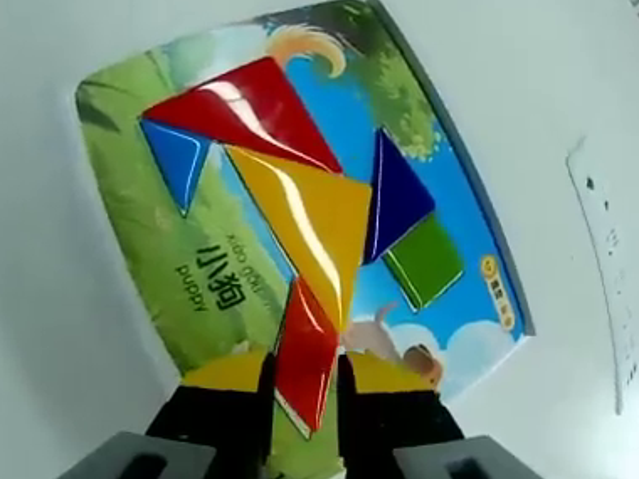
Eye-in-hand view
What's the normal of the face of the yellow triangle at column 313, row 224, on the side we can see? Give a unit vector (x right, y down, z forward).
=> [0.27, -0.06, -0.96]
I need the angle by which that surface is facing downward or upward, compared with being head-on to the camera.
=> Up by 6 degrees
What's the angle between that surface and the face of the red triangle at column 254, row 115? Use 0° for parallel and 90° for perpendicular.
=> 1 degree
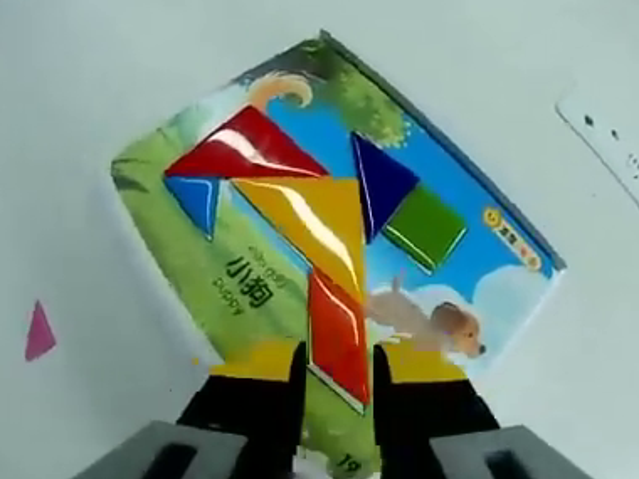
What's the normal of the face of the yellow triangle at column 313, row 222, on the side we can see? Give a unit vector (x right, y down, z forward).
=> [0.04, -0.28, -0.96]
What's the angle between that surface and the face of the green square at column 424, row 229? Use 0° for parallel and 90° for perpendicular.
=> 0 degrees
